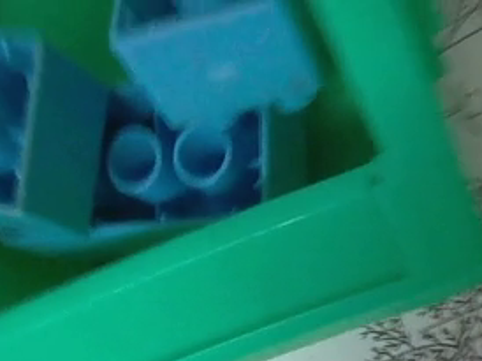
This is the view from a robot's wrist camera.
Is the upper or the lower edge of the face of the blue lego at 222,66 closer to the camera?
Upper
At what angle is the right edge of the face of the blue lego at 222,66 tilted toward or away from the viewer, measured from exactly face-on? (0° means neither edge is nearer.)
3 degrees toward
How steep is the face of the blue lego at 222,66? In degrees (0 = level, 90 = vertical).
72 degrees
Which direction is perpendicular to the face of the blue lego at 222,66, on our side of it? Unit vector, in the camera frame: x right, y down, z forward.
x=-0.02, y=0.77, z=-0.64
